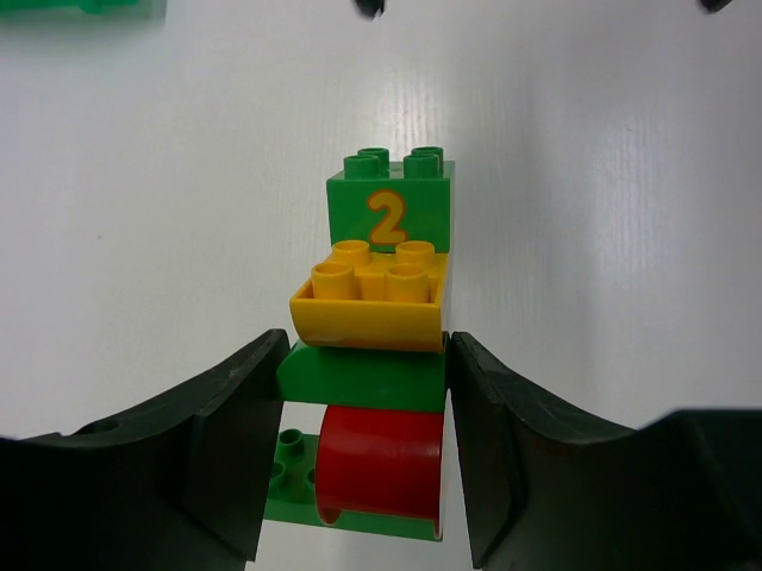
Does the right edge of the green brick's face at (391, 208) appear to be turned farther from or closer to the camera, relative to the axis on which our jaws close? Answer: closer to the camera
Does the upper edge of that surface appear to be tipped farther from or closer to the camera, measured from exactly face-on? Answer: closer to the camera
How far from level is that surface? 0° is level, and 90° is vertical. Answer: 29°
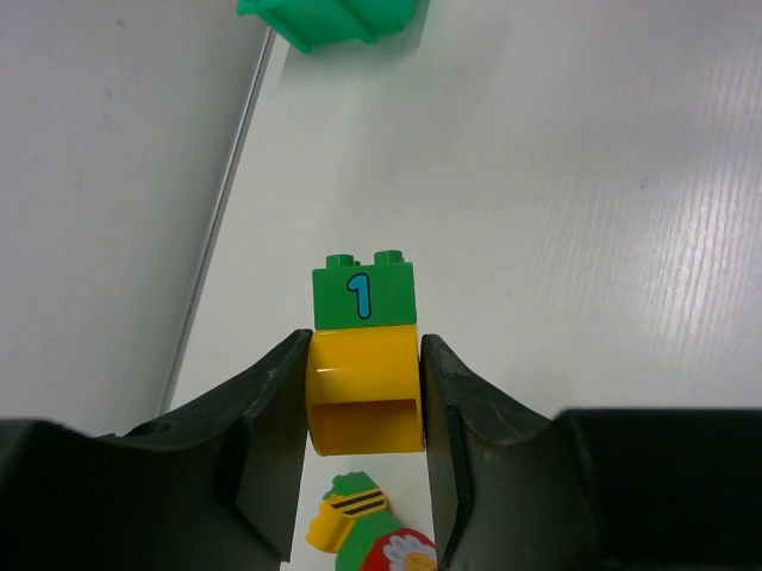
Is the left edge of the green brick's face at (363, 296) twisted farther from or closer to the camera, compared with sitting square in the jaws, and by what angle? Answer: farther from the camera by 5°
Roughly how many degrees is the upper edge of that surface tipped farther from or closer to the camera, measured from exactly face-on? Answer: farther from the camera by 8°
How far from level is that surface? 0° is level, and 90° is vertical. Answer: 29°
